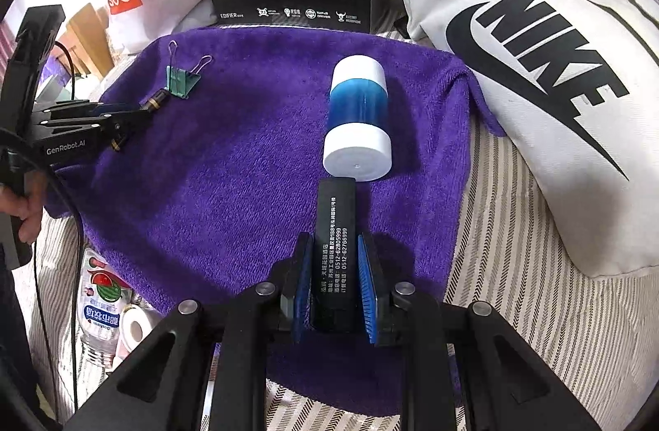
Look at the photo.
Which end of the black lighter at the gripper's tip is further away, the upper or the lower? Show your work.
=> Ends: upper (336,177); lower (334,332)
Axis, lower to upper (right, down, forward): (0.02, -0.95, 0.32)
Result: The upper end.
